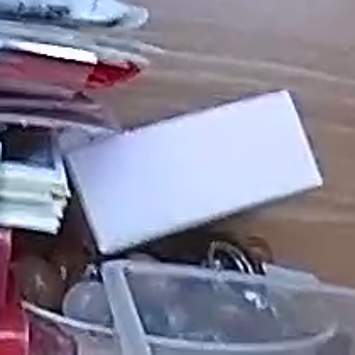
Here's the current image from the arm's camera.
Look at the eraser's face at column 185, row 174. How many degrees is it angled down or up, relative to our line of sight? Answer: 6 degrees up
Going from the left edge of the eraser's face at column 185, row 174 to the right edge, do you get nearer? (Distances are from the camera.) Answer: no
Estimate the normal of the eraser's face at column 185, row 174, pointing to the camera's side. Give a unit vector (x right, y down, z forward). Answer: x=0.19, y=-0.10, z=-0.98
